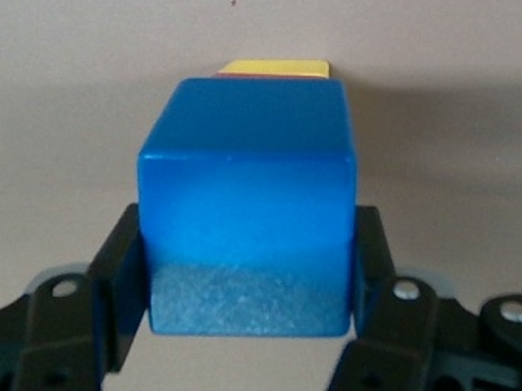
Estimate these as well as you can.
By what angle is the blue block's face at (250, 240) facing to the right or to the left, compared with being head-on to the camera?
To the left by 5°

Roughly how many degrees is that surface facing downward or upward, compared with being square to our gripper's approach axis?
Downward by 7°

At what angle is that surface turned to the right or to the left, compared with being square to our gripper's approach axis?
To the left by 1°

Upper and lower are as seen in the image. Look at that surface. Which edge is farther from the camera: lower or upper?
The lower edge

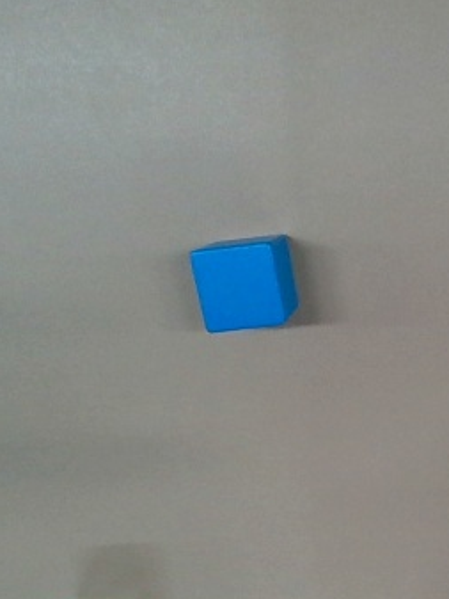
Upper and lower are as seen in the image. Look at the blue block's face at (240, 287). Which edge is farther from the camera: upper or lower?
The lower edge

